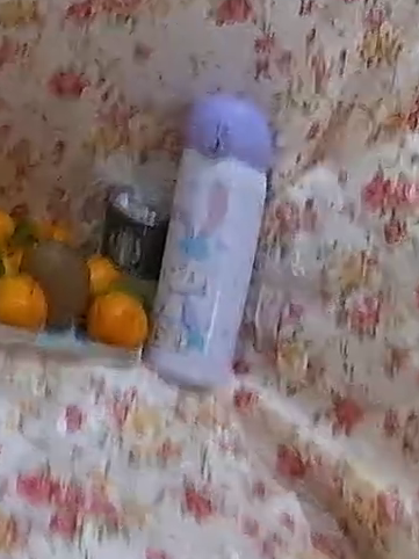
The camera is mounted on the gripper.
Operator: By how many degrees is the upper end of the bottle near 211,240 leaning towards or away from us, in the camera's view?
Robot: 0 degrees
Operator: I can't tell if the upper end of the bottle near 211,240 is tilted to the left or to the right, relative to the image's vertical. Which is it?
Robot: right
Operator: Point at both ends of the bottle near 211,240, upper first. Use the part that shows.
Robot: 231,94 and 181,385
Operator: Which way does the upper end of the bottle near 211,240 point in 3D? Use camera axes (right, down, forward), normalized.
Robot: [0.24, -0.97, -0.04]
